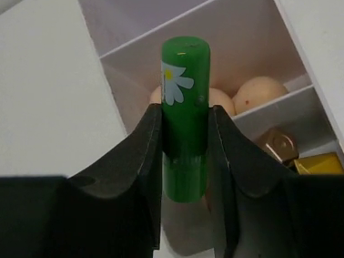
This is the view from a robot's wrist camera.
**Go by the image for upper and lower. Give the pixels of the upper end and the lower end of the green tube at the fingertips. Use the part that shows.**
<186, 36> and <183, 201>

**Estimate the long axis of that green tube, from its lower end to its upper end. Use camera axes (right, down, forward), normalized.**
(0.00, -0.89, -0.46)

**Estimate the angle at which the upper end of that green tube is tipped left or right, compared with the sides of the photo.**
1° right

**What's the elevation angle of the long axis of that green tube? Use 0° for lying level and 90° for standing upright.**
39°

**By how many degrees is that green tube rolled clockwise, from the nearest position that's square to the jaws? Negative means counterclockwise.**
2

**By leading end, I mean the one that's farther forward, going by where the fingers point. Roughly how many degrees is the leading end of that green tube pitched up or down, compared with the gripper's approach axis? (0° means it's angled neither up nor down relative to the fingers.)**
58° up

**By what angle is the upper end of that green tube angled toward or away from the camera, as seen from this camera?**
27° toward

